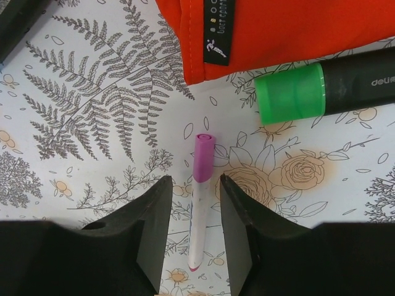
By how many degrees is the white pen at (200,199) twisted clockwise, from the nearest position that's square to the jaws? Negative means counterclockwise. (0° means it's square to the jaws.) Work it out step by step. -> Ends: upper (205,134); lower (195,271)
Axis, lower to upper (right, down, forward): [0.05, -0.87, -0.49]
Fingers: [0.01, -0.76, 0.65]
Result: 3
